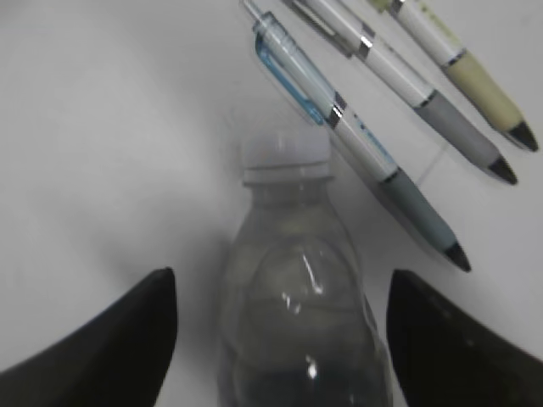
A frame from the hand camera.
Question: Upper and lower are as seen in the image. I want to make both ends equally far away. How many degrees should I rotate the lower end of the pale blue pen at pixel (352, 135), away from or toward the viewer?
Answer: Turn it toward the viewer by 8°.

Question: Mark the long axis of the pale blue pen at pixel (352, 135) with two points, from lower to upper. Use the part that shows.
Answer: (470, 270) and (239, 2)

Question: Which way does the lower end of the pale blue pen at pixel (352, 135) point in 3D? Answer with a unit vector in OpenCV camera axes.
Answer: x=0.67, y=0.74, z=0.11

